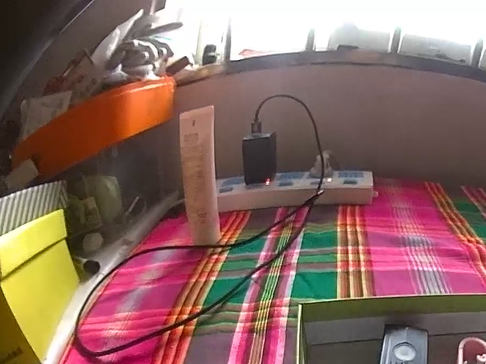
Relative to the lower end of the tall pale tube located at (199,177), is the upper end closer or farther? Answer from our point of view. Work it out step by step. Ends: upper (198,108); lower (207,247)
Axis, lower to upper (right, down, forward): [-0.10, -0.98, -0.19]
Result: closer
